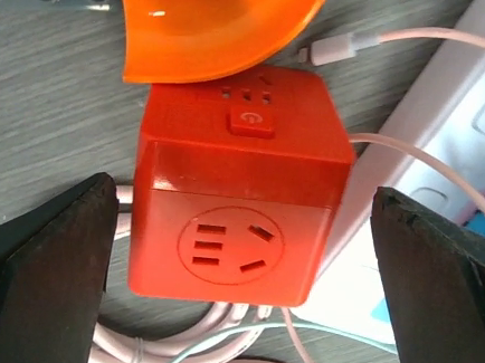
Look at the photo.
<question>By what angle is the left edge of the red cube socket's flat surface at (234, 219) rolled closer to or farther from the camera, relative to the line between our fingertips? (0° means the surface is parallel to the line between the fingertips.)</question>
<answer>Closer by 3°.</answer>
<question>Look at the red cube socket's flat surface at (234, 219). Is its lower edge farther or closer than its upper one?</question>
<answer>Farther.</answer>
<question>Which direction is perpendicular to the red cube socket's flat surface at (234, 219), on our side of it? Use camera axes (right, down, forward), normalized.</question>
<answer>x=0.03, y=0.51, z=-0.86</answer>
